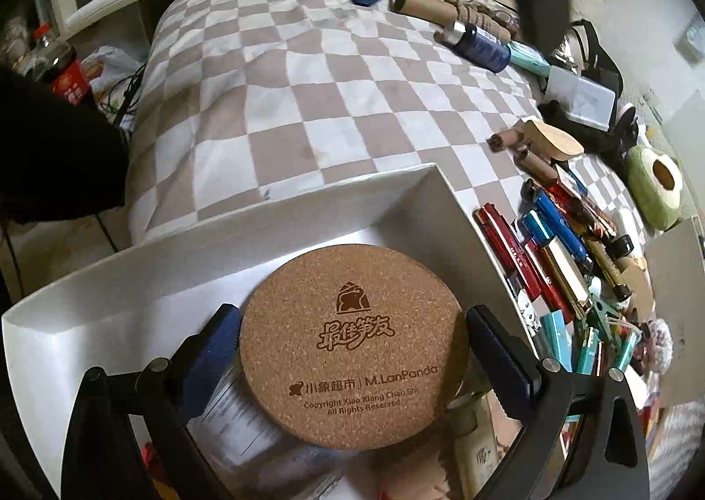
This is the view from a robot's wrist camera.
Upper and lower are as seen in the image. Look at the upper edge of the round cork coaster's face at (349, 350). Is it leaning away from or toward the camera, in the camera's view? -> Away.
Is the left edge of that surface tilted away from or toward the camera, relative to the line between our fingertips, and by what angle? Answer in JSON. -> {"direction": "toward", "degrees": 1}
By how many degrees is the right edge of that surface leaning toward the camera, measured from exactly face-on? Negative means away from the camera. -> 0
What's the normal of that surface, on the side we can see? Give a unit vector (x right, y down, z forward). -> [0.01, -0.56, -0.83]
